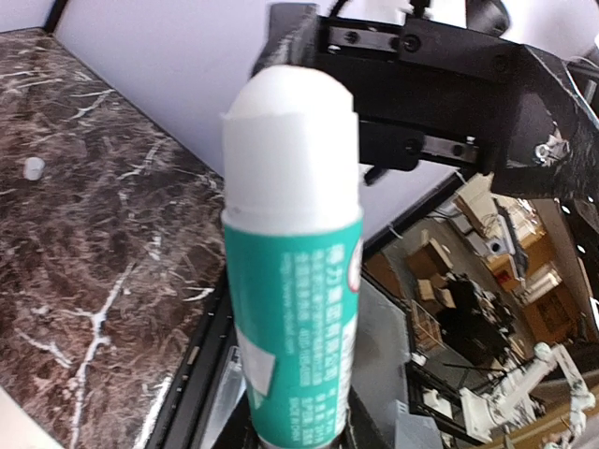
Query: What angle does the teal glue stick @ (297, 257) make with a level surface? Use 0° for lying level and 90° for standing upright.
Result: 42°.
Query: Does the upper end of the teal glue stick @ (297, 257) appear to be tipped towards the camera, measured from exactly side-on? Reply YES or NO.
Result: YES
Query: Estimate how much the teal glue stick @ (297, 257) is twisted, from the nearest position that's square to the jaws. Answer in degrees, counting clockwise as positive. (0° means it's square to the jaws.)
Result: -1
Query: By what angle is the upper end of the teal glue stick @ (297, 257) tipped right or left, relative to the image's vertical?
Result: Left by 2°.
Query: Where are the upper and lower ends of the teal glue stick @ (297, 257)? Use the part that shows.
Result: (288, 65) and (305, 448)
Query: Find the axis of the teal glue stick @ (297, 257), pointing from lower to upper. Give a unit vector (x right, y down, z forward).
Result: [-0.04, -0.96, -0.27]
